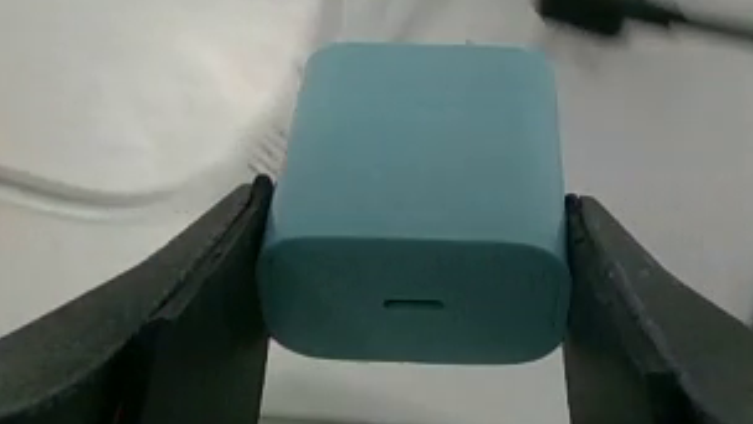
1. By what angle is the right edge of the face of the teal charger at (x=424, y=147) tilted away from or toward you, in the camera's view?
0°
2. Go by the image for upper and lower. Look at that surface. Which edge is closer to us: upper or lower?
the lower edge
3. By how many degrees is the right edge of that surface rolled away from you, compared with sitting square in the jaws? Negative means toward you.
1
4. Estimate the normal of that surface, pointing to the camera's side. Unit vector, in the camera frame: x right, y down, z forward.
[-0.04, -0.71, -0.70]
